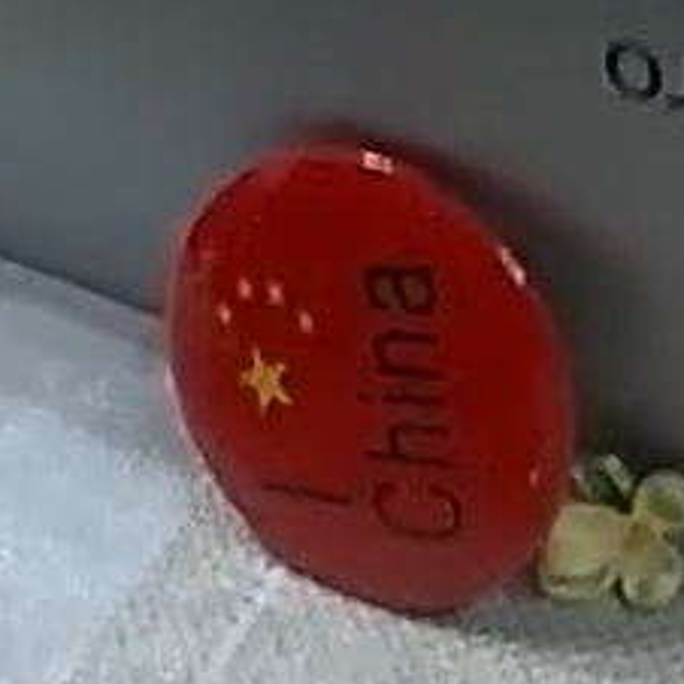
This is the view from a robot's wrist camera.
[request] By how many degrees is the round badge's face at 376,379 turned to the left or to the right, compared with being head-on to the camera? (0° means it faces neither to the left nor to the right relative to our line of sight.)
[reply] left by 36°
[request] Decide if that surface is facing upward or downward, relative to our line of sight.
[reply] down
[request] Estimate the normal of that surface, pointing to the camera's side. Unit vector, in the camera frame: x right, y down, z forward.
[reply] x=-0.58, y=0.31, z=-0.76
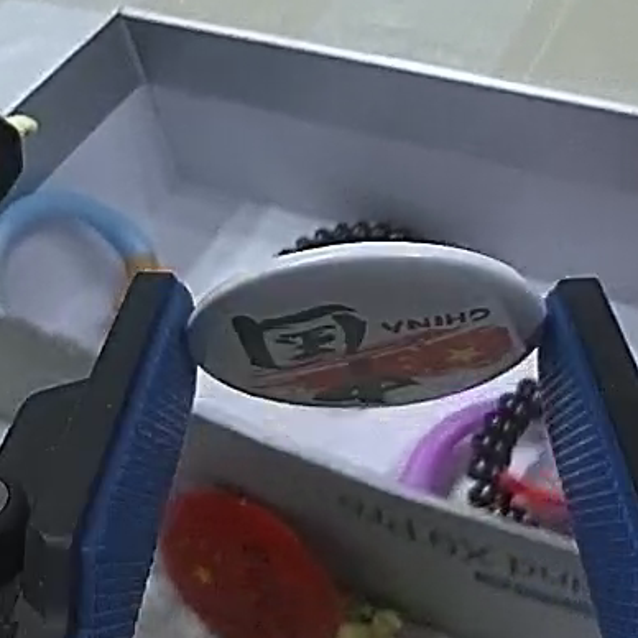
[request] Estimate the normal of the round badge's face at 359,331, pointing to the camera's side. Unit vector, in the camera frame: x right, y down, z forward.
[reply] x=-0.03, y=0.66, z=-0.75
